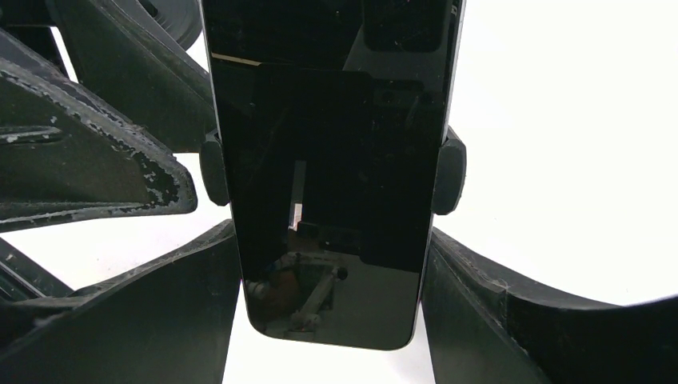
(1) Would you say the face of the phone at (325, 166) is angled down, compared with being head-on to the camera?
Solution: yes
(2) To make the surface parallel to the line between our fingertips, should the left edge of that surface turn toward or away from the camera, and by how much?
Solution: turn it toward the camera by 5 degrees
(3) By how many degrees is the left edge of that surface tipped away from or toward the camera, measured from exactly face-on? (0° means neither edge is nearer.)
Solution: away from the camera by 7 degrees
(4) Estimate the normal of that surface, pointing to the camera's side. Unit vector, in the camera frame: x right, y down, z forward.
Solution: x=-0.08, y=0.41, z=-0.91
